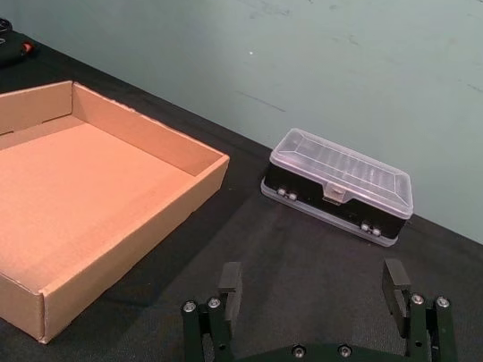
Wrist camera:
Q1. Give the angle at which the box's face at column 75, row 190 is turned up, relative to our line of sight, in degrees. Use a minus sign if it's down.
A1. 52

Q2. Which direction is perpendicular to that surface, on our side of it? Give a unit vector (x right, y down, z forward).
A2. x=0.25, y=-0.80, z=-0.55

